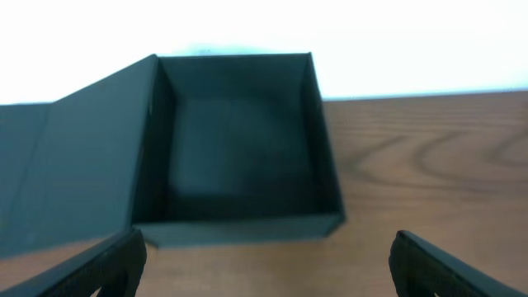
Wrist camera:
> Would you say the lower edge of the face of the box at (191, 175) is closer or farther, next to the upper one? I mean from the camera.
Closer
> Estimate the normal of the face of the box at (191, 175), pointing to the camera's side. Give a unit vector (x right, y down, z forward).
x=0.05, y=-0.49, z=-0.87
